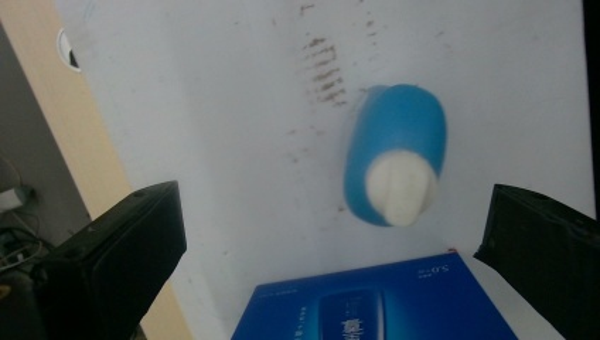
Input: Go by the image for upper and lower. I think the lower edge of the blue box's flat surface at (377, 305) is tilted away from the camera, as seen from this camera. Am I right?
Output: no
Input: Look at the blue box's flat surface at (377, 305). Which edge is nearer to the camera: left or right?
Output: right
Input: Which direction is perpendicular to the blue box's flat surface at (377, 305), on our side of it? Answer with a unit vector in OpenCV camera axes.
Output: x=-0.25, y=-0.95, z=-0.21
